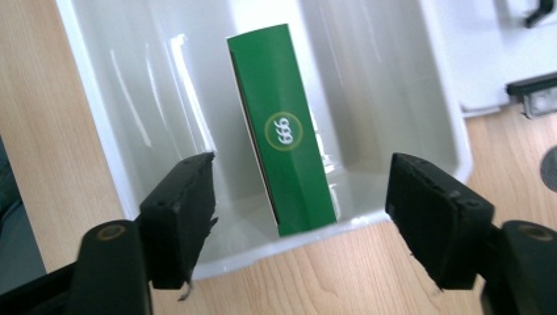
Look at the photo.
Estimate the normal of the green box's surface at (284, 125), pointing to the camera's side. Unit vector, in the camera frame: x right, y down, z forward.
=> x=0.02, y=0.07, z=-1.00
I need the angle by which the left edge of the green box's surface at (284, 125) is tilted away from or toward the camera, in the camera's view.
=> Toward by 3°.
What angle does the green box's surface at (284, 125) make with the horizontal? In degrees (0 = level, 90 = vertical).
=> 2°.
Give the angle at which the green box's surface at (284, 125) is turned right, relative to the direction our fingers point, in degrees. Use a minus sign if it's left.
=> 1
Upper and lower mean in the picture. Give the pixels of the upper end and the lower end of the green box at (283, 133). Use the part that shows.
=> (254, 31) and (310, 230)
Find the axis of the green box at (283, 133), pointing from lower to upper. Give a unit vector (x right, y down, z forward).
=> x=-0.27, y=-0.96, z=-0.07
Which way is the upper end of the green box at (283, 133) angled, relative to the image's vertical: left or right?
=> Left.
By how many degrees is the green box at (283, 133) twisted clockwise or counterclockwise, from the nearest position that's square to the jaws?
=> Counterclockwise by 17°.
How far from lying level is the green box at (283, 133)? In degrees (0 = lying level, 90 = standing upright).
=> 1°.
